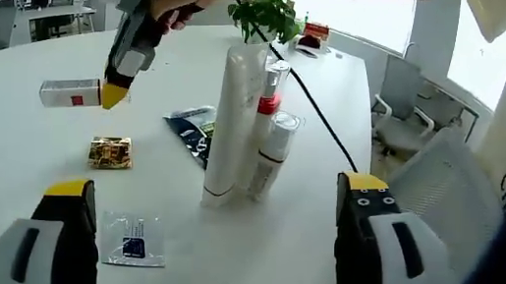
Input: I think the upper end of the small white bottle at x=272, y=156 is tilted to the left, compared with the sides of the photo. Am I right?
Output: No
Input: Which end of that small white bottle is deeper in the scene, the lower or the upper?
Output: The lower end
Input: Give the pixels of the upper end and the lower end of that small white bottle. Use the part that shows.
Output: x=289, y=113 and x=252, y=198
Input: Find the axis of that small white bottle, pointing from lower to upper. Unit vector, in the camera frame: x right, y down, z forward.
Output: [0.26, -0.78, -0.57]
